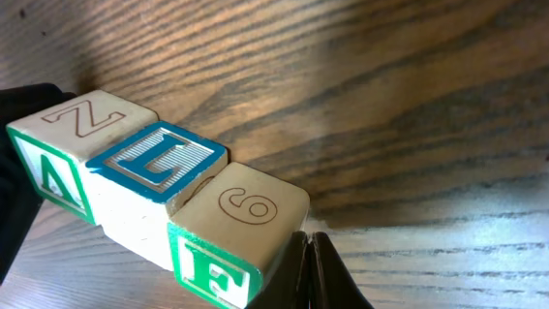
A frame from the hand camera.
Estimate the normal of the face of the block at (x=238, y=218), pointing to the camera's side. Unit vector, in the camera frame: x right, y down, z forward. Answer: [0.09, -0.75, -0.65]
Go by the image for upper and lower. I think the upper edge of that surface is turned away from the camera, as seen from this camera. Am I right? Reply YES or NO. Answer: YES
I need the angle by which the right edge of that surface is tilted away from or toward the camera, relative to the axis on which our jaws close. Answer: 9° away from the camera
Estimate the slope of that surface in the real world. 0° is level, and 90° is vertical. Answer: 88°
